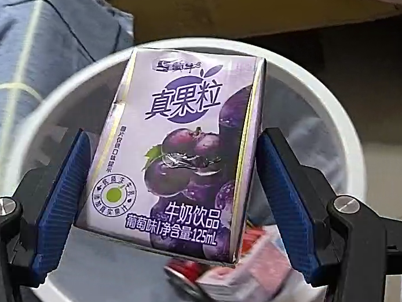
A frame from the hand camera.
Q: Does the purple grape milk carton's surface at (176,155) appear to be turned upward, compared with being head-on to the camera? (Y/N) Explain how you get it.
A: Normal (right, down, forward): [-0.13, -0.37, -0.92]
Result: Y
